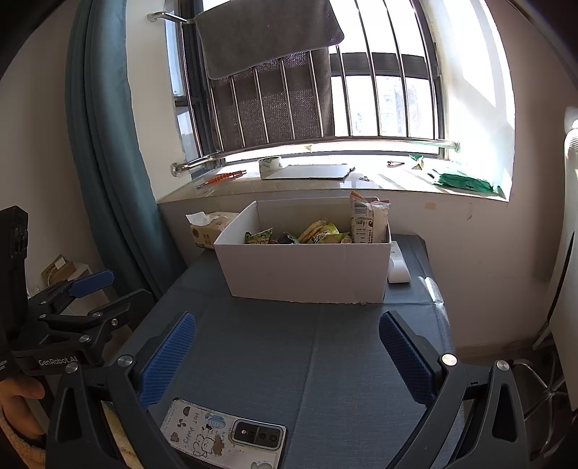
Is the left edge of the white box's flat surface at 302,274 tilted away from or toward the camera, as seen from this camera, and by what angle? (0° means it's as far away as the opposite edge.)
12° away
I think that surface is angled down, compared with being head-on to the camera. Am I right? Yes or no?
yes
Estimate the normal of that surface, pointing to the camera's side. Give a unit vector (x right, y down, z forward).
x=-0.21, y=0.49, z=-0.85
